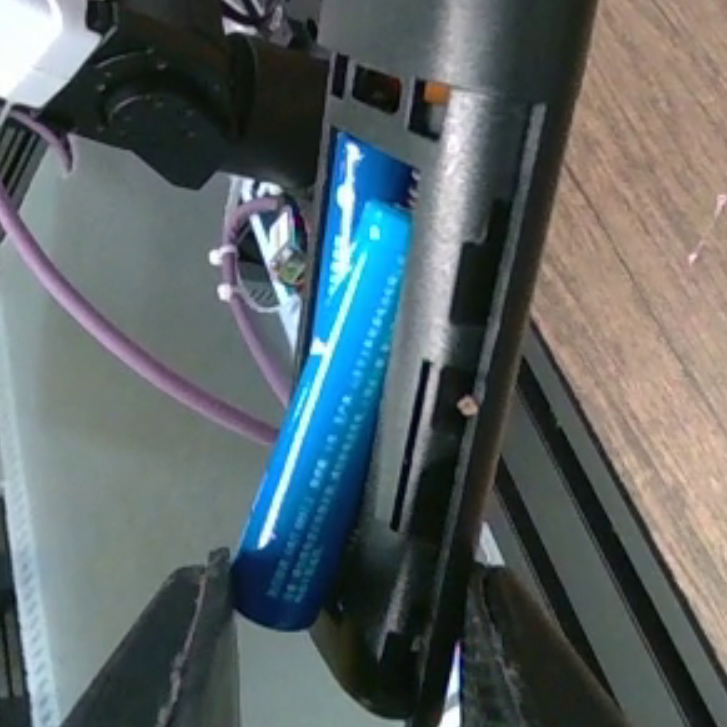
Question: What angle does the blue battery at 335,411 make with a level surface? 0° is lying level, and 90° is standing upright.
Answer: 0°.

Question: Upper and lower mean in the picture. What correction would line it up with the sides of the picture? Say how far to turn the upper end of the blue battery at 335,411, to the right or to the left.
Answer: Turn it left by 15°.

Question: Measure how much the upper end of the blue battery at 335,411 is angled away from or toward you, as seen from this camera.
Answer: Toward by 15°.

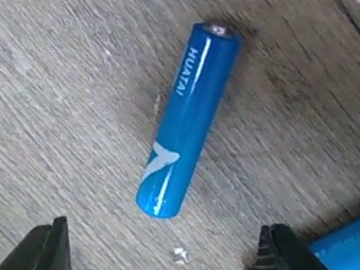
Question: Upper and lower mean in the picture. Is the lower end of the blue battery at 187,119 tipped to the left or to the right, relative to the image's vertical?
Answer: Left.

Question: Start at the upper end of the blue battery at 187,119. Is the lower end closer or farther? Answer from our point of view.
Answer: Farther.

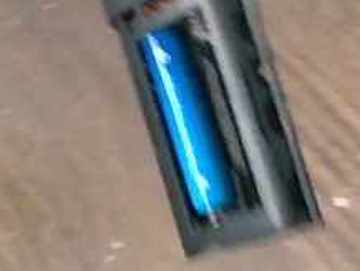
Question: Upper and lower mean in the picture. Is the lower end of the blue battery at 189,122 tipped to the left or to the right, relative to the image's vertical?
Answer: Right.

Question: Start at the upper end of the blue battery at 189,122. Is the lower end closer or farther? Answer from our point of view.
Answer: Closer.

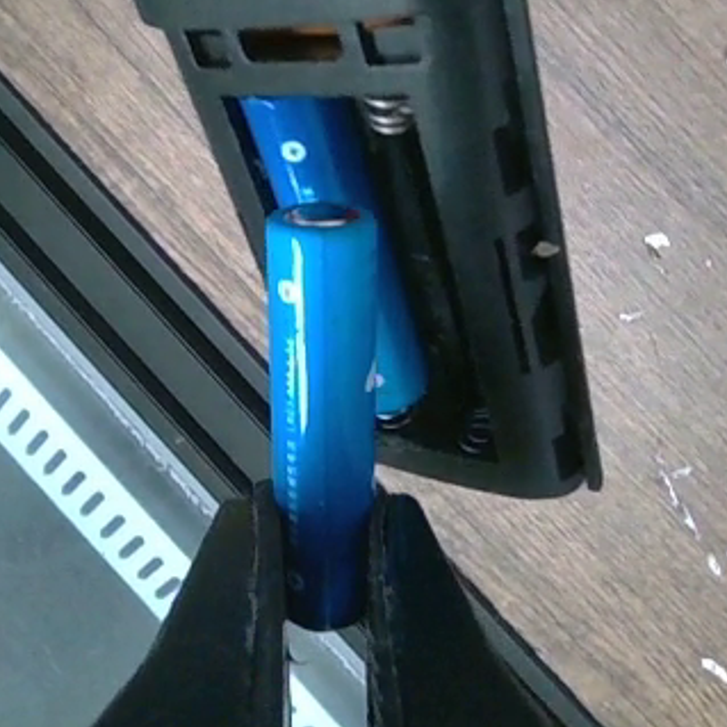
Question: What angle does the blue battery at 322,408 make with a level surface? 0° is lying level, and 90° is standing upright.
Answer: 3°.

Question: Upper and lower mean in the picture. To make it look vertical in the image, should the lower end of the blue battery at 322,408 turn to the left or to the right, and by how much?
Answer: Turn it left by 1°.

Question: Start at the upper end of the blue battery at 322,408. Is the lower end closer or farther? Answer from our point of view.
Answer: Farther.

